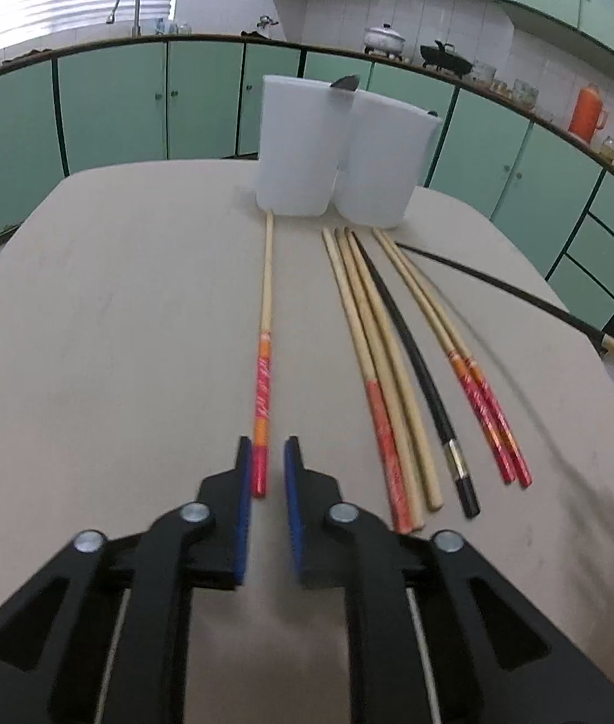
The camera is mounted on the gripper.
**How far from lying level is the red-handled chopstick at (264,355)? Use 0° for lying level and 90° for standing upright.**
1 deg.

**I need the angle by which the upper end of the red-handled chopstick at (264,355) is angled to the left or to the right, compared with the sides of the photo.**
Right by 2 deg.

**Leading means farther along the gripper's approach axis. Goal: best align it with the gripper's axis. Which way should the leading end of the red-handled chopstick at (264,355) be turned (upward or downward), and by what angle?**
Turn it down by 35 deg.

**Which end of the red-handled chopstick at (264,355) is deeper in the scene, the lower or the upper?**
Upper.

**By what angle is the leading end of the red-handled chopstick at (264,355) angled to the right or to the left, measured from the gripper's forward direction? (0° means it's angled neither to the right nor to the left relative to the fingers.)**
Right by 2 deg.

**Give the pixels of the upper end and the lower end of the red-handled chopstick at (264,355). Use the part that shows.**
(270,211) and (258,498)

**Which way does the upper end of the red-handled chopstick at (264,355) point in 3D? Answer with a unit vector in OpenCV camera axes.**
x=-0.05, y=-0.77, z=0.64

